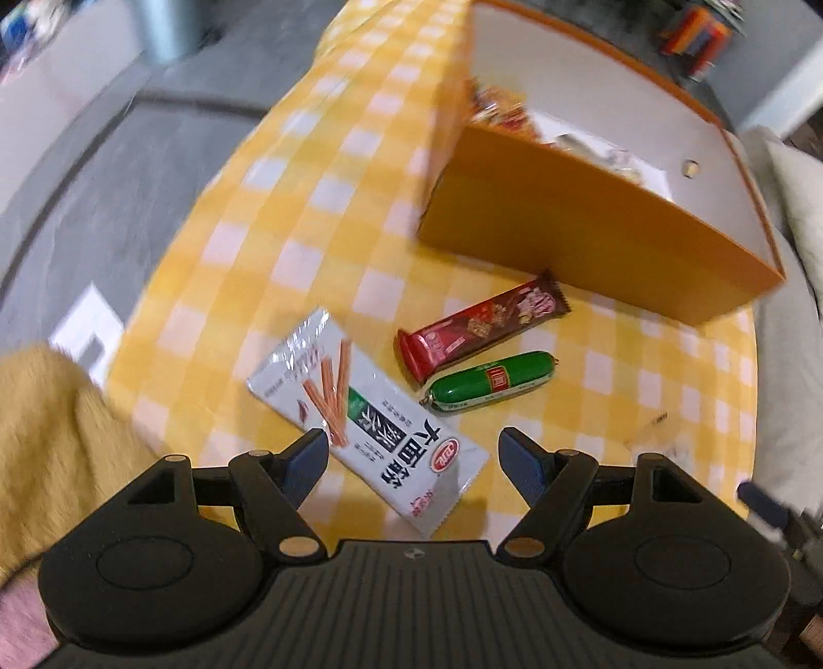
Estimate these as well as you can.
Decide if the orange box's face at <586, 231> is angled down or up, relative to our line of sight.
down
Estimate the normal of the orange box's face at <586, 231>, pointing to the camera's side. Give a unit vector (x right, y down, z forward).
[-0.13, 0.93, -0.34]
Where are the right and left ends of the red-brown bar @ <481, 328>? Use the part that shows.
<561, 288> and <400, 367>
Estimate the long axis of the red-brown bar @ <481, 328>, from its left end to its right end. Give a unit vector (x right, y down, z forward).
[0.86, -0.40, 0.31]
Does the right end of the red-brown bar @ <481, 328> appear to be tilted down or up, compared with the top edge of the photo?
up
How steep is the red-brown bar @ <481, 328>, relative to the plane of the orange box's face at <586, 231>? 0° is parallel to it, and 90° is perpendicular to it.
36 degrees
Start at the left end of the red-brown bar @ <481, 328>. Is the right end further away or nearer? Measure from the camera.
further away
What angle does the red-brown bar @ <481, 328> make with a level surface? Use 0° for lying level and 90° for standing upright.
0 degrees
